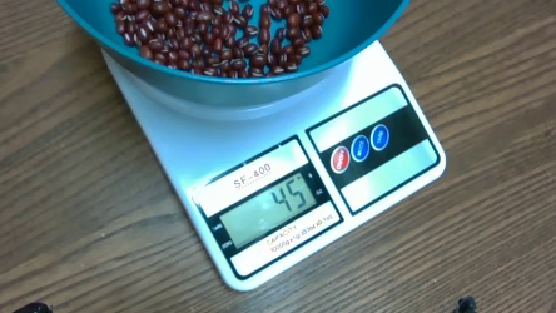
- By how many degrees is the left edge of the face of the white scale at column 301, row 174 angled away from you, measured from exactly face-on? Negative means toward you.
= -15
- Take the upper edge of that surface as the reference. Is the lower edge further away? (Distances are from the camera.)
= no
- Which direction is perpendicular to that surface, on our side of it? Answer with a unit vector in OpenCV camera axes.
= (0.21, -0.19, -0.96)
